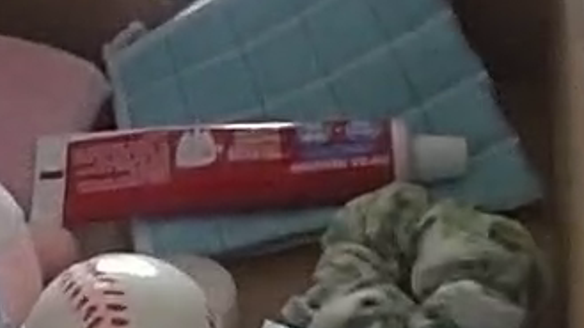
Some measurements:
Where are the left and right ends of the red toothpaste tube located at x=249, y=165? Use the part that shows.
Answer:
x=31, y=185 and x=467, y=149
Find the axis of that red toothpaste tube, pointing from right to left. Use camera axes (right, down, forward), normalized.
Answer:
x=-1.00, y=0.08, z=0.06
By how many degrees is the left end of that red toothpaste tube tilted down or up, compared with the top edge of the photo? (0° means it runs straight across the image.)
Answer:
Down by 5 degrees.
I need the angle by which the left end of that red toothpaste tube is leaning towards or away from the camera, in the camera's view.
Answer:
Away by 5 degrees.
